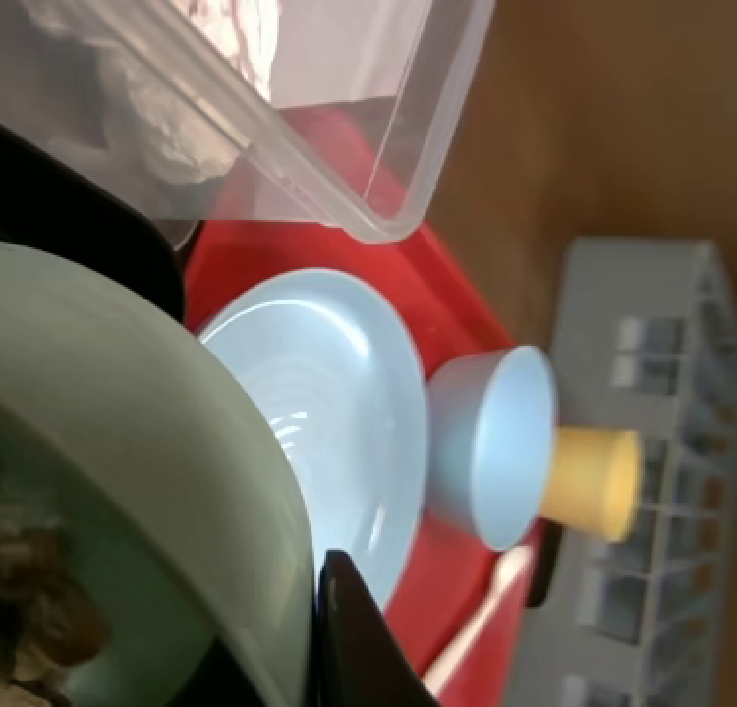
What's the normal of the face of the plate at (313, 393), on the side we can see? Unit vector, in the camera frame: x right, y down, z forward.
[0.81, 0.08, -0.57]
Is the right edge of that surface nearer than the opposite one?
no
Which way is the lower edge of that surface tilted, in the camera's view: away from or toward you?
away
